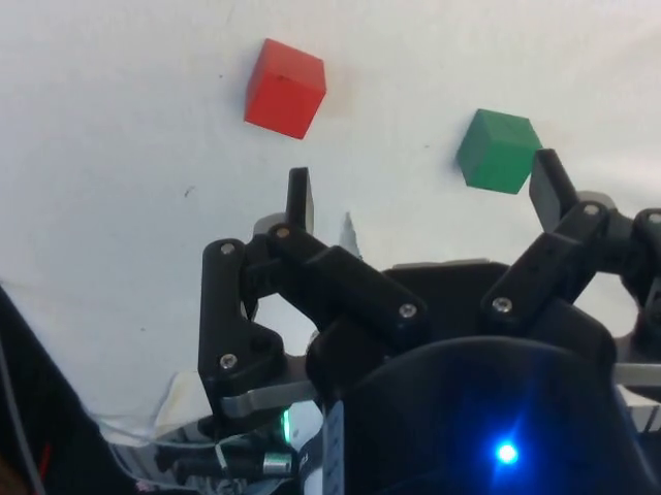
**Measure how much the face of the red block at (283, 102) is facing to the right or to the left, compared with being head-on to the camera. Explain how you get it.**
Normal (right, down, forward): [0.06, 0.70, -0.71]
Result: 0°

